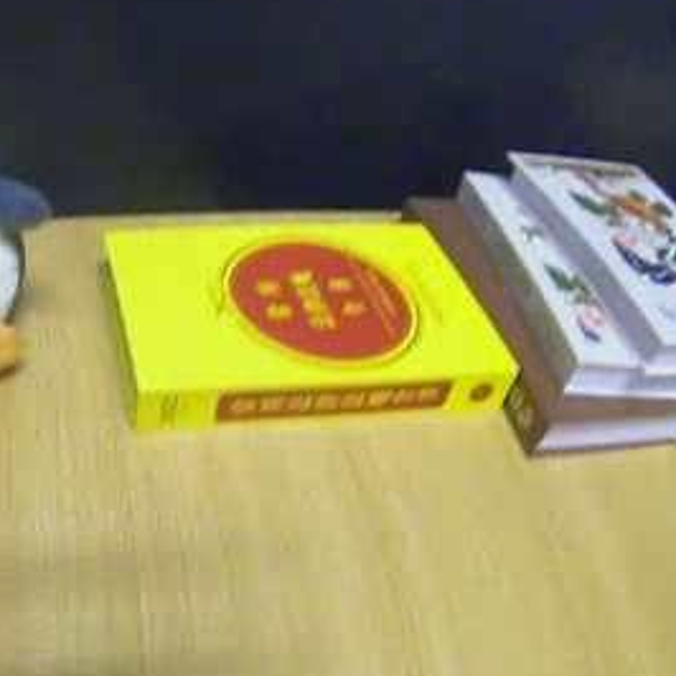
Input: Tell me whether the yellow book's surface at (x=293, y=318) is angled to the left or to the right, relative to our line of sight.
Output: to the right
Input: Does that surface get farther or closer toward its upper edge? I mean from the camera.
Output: farther
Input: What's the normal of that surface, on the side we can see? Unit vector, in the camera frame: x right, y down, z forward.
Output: x=0.24, y=-0.73, z=-0.64
